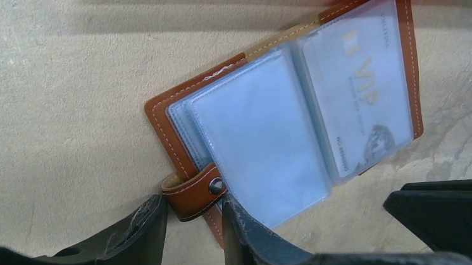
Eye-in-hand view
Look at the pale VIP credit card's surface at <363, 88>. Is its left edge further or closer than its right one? Closer
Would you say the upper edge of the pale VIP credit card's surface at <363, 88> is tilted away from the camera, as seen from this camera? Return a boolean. False
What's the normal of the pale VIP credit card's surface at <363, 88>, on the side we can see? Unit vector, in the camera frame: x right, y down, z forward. x=0.37, y=0.22, z=-0.90
